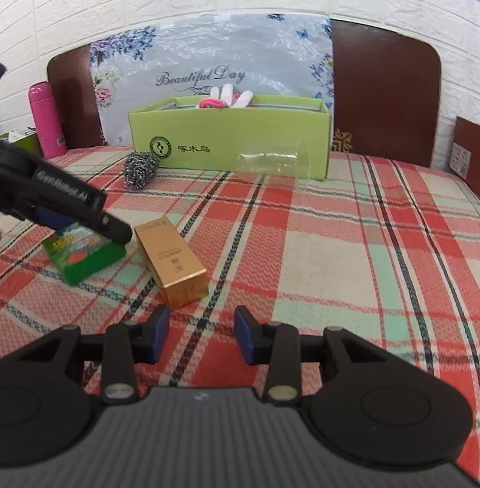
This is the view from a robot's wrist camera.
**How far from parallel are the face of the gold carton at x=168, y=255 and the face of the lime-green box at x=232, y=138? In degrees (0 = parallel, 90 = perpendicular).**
90 deg.

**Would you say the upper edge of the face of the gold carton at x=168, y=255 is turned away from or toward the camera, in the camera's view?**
Away.

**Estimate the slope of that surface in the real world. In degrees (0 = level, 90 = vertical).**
2 deg.

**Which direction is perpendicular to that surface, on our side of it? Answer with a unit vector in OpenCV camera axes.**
(-0.01, -0.79, -0.62)

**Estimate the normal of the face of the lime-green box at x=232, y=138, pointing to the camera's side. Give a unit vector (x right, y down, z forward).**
(-0.25, 0.60, -0.76)

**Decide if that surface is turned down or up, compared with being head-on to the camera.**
Down.

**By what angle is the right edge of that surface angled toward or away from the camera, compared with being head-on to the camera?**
Toward by 16 deg.

